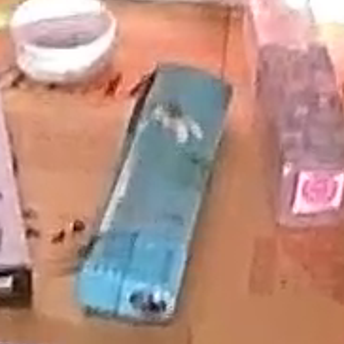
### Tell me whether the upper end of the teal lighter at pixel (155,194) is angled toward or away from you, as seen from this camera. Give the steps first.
Ends: upper (192,66); lower (116,322)
Axis, lower to upper (right, down, forward): x=0.19, y=-0.66, z=0.73
Result: away

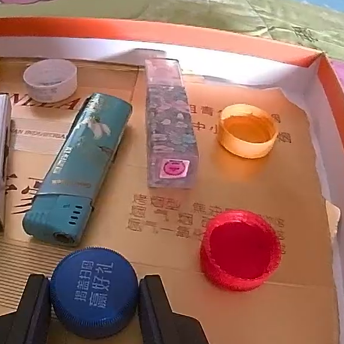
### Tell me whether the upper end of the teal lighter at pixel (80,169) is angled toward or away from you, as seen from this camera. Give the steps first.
Ends: upper (112,94); lower (48,244)
Axis, lower to upper (right, down, forward): x=0.16, y=-0.73, z=0.66
Result: away

